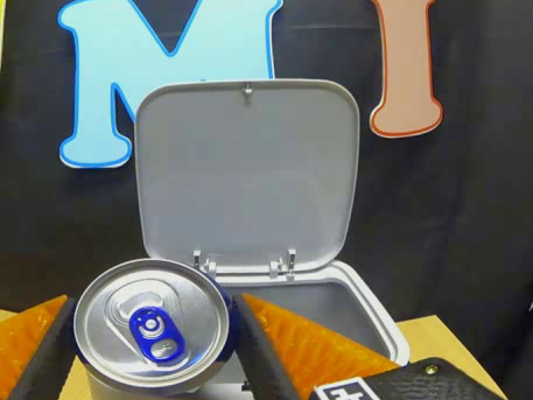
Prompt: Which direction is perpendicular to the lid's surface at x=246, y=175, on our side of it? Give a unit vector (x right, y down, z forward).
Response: (0.10, 0.40, -0.91)

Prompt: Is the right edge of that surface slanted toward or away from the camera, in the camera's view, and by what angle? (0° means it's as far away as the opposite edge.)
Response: 3 degrees away

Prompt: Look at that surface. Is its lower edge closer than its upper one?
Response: No

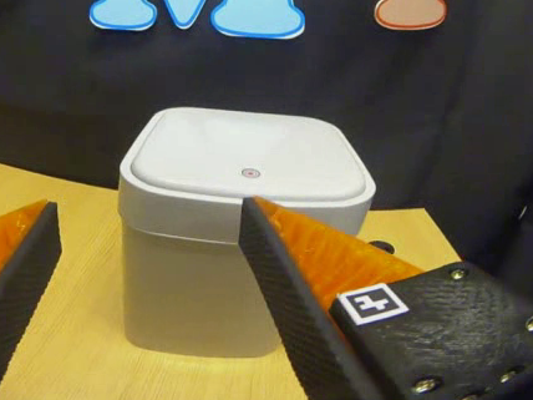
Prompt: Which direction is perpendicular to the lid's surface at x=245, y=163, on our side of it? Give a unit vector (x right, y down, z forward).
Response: (0.19, -0.83, -0.53)

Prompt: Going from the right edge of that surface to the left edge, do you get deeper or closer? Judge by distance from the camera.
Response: Closer

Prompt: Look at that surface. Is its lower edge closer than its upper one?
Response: Yes

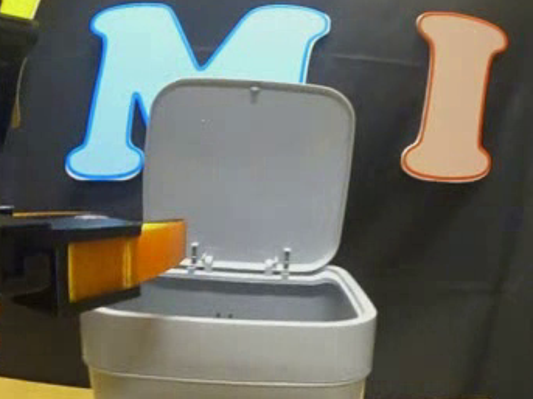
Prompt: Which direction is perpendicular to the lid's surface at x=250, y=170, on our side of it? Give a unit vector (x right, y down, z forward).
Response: (-0.01, 0.18, -0.98)

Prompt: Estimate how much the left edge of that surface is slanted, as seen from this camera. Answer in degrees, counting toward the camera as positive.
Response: -2

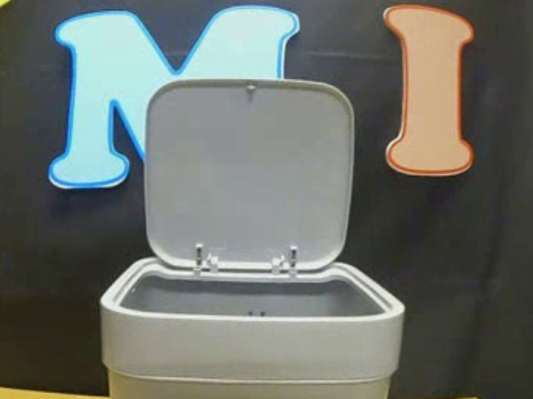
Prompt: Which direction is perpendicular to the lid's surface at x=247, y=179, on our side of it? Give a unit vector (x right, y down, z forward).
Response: (0.07, 0.16, -0.99)

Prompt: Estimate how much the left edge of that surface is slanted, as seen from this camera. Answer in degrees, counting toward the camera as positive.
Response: 2

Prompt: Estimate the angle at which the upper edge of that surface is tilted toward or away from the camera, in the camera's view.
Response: 6 degrees toward

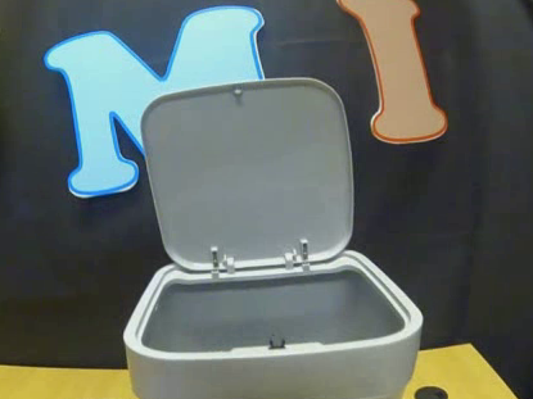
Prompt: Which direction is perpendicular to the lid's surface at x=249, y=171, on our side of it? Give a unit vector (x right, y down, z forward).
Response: (0.10, 0.26, -0.96)

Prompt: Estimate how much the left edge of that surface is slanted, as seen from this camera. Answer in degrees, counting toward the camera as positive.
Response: 4

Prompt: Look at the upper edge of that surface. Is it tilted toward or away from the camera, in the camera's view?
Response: Toward

